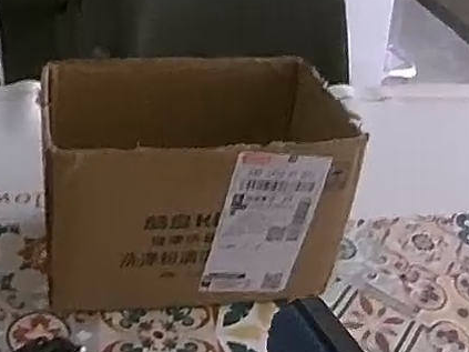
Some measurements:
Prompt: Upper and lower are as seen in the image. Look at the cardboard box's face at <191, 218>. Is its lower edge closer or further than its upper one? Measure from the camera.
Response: Further

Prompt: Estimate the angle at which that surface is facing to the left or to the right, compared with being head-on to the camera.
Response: Right by 13 deg

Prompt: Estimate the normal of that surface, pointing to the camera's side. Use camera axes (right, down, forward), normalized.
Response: (0.24, 0.56, -0.79)

